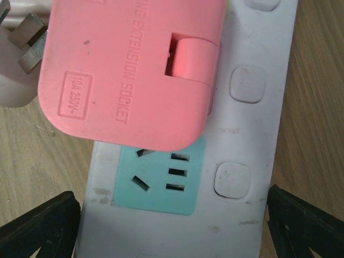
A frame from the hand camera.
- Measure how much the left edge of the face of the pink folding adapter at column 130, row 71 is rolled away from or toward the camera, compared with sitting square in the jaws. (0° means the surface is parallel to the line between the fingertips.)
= Toward by 6 degrees.
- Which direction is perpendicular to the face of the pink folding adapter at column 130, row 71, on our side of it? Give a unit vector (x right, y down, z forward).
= [0.09, 0.00, -1.00]
